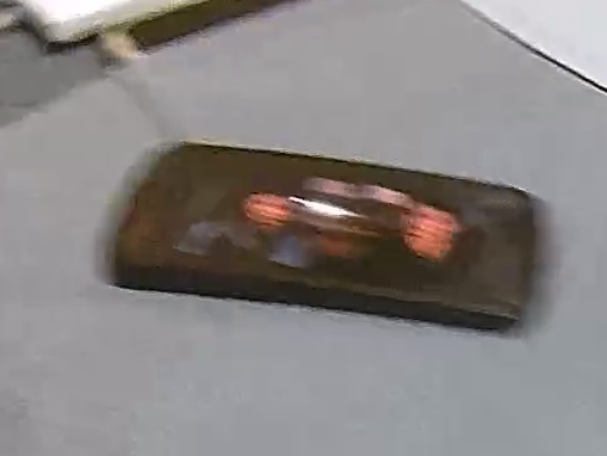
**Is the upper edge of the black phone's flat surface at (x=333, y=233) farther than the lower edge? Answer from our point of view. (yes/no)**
Yes.

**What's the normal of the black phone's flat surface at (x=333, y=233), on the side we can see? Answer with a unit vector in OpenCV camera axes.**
[0.05, -0.76, -0.64]

